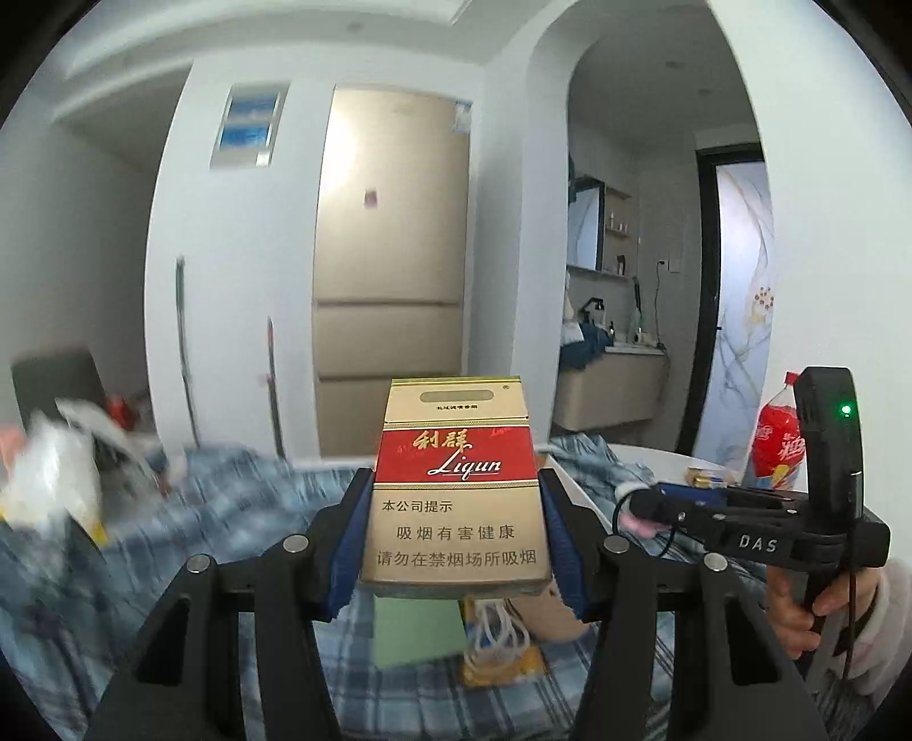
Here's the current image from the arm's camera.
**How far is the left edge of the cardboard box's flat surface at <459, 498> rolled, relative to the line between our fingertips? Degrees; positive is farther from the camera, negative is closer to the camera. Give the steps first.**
Normal (right, down, forward): [-0.02, -0.73, -0.69]
Line between the fingertips: [1.00, 0.01, 0.01]
Result: 2

